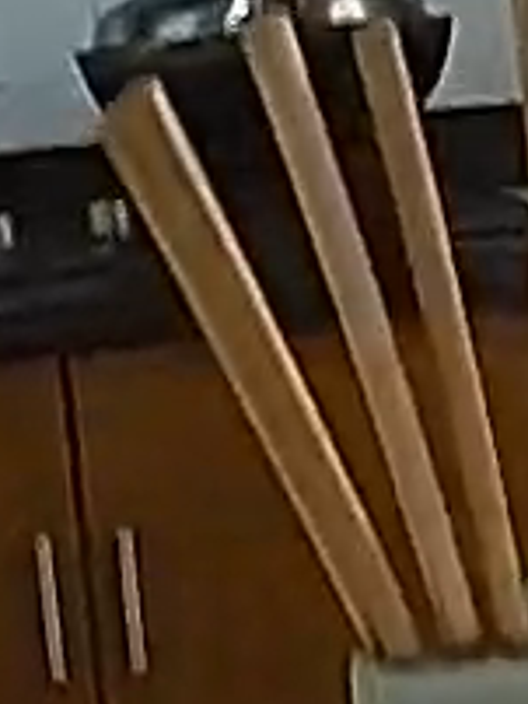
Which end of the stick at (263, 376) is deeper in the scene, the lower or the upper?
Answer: lower
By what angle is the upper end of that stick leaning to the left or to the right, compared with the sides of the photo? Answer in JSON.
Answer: {"direction": "left", "degrees": 26}
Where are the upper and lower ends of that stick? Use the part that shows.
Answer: (119, 93) and (401, 662)
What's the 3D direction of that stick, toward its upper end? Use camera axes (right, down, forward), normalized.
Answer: (-0.40, -0.82, -0.42)
